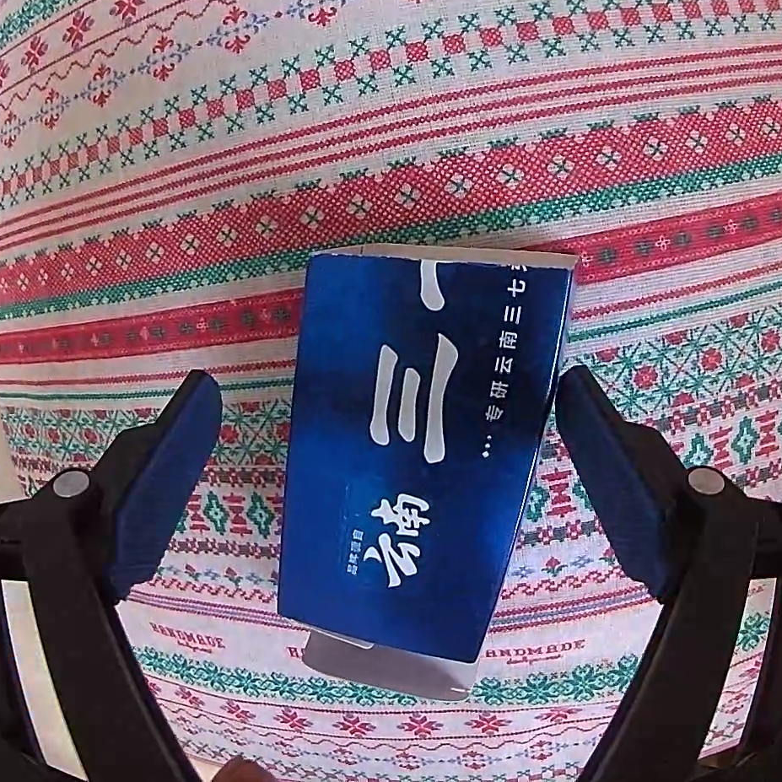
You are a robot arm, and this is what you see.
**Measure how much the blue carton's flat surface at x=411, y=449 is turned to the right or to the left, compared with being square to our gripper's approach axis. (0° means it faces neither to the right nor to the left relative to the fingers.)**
17° left

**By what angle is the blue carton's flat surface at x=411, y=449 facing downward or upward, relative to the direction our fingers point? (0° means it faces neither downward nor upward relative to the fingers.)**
21° up

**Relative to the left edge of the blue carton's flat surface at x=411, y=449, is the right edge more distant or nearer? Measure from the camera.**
nearer

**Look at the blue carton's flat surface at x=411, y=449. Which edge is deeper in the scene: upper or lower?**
lower

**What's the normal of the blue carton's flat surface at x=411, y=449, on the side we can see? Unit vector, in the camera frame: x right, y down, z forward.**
x=-0.26, y=0.18, z=-0.95

